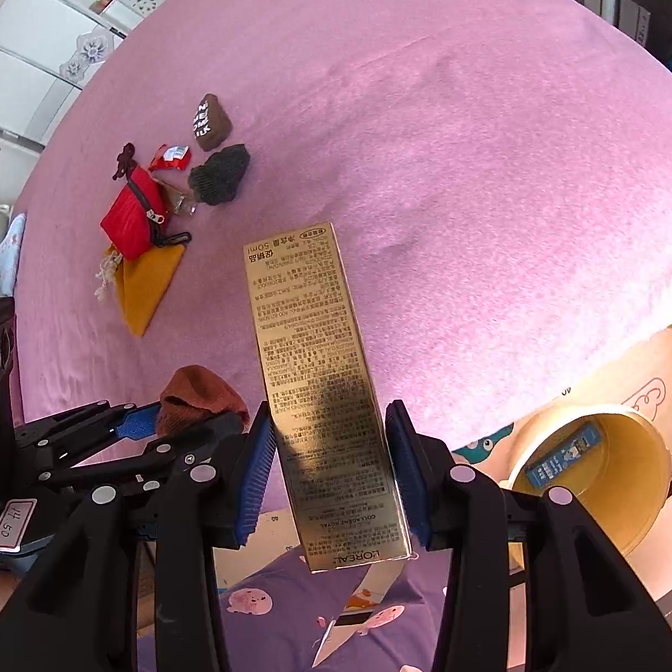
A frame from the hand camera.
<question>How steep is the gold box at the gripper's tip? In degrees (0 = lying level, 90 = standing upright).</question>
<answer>1 degree</answer>
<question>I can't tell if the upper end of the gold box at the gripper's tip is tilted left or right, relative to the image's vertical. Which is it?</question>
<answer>left</answer>
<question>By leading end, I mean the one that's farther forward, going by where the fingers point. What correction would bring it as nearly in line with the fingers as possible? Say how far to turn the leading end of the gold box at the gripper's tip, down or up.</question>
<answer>turn it 61 degrees down</answer>
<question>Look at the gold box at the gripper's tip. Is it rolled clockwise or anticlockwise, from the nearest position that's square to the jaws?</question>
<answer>anticlockwise</answer>
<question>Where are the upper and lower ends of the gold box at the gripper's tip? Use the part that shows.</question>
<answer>(x=290, y=229) and (x=358, y=569)</answer>
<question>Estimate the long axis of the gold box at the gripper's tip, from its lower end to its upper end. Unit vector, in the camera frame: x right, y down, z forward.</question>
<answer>x=-0.20, y=-0.96, z=0.21</answer>
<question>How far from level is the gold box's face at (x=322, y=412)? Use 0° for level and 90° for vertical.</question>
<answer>20 degrees</answer>
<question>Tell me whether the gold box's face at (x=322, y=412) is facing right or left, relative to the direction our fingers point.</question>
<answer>left</answer>
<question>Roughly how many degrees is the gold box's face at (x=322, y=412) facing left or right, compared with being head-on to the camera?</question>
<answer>9 degrees left</answer>
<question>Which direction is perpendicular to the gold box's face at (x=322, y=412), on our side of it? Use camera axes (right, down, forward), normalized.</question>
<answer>x=-0.12, y=-0.18, z=-0.98</answer>
